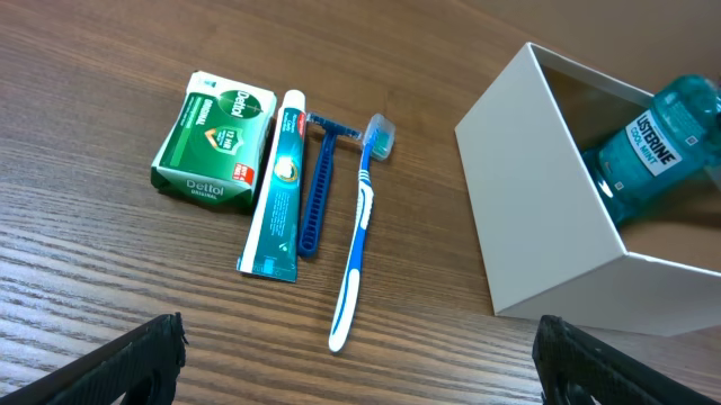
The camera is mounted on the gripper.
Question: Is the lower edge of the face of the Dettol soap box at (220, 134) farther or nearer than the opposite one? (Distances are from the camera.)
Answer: nearer

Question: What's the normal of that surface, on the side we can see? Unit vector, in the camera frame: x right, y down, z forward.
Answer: (0.38, -0.49, -0.78)

